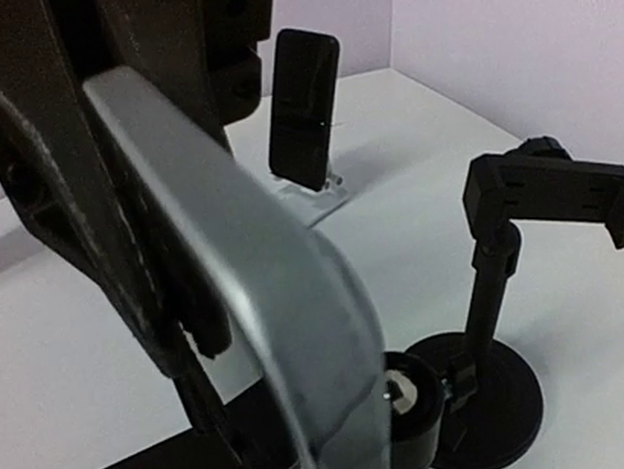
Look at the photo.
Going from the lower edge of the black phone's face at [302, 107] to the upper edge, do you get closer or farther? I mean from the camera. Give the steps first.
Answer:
Normal (right, down, forward): x=-0.60, y=0.38, z=-0.70
Result: Closer.
